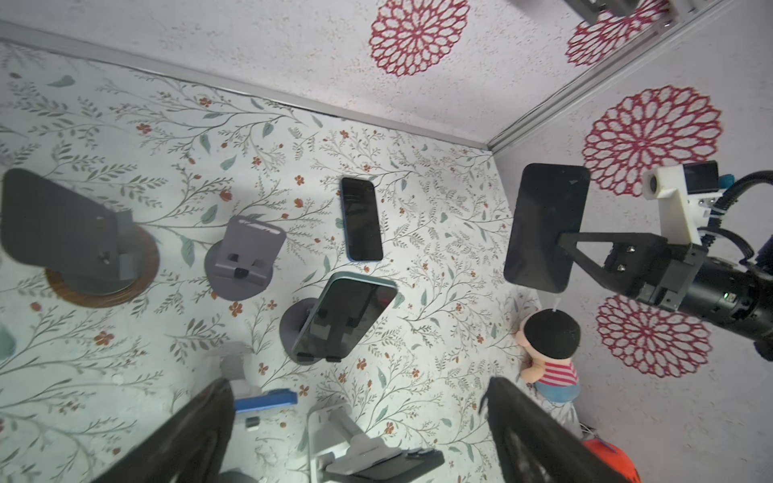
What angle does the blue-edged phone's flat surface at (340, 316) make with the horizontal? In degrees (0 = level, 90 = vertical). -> 64°
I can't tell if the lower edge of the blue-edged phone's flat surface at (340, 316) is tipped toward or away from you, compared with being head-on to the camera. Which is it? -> Away from me
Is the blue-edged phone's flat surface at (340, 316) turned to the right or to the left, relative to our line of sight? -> To the right
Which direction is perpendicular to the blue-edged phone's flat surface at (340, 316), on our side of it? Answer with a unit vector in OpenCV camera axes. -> [0.21, 0.69, -0.69]
